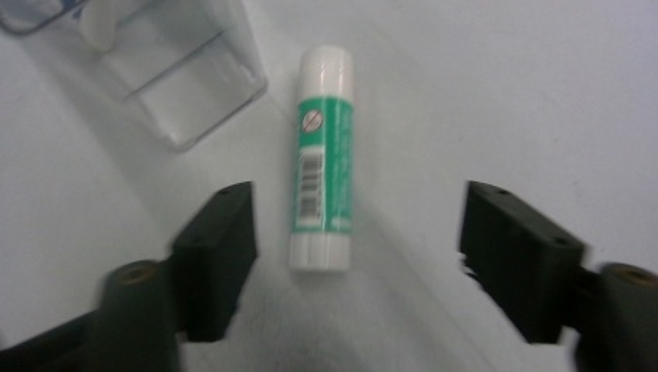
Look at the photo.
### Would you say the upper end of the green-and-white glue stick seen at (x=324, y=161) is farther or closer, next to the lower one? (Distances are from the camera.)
Farther.

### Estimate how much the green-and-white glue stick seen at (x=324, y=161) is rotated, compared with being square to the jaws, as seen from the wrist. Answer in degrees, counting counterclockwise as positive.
-1

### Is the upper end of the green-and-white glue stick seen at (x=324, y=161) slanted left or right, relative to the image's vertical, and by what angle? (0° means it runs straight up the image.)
Right by 1°.

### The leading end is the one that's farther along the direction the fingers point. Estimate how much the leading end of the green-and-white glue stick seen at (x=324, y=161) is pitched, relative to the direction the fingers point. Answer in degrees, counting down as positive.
-63

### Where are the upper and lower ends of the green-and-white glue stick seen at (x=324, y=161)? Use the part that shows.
(x=326, y=47) and (x=321, y=270)

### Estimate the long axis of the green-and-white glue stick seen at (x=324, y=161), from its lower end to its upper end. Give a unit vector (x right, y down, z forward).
(0.02, -0.99, 0.16)

